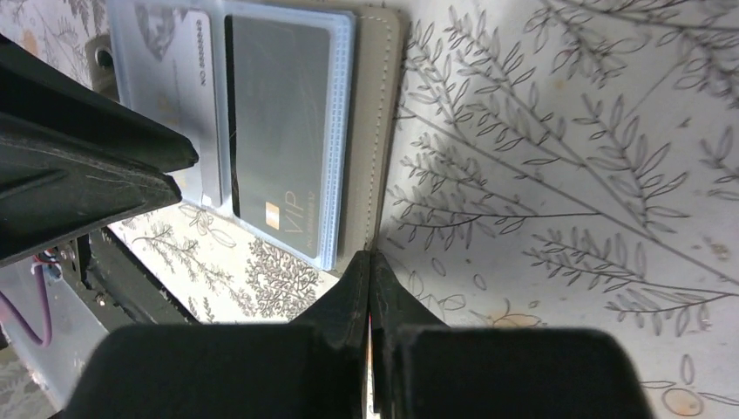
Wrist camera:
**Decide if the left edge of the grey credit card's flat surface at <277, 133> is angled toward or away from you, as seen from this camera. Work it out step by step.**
Normal (right, down, forward): x=-0.54, y=0.31, z=-0.78
Result: away

